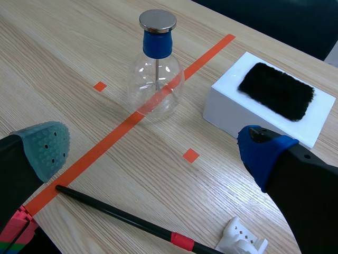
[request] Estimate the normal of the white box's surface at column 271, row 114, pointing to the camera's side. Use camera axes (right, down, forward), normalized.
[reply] (0.00, -0.49, -0.87)
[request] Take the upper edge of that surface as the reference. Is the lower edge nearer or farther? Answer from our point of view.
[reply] Nearer
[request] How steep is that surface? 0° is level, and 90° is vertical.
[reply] 4 deg
